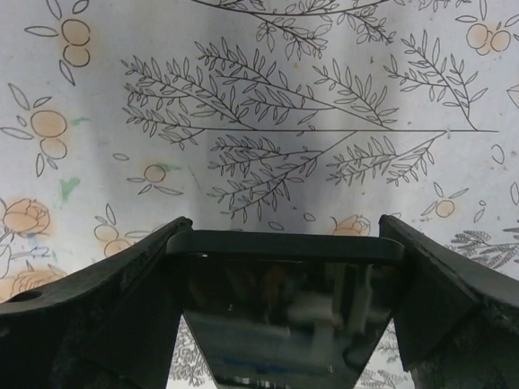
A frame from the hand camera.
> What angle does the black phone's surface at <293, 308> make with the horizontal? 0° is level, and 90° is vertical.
19 degrees
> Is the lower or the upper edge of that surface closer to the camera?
upper
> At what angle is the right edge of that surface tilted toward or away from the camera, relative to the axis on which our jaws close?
2 degrees toward
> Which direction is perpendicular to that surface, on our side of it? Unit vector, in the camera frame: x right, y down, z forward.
(-0.10, 0.68, -0.73)
